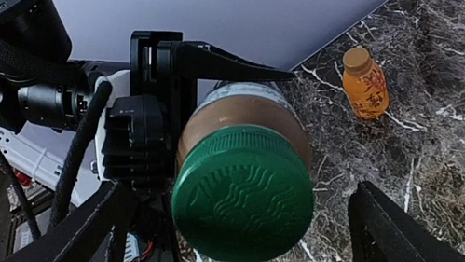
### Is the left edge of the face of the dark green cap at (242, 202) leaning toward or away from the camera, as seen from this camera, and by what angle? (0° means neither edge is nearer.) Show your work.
Normal (right, down, forward): x=-0.06, y=0.38, z=-0.92
Result: 2° away

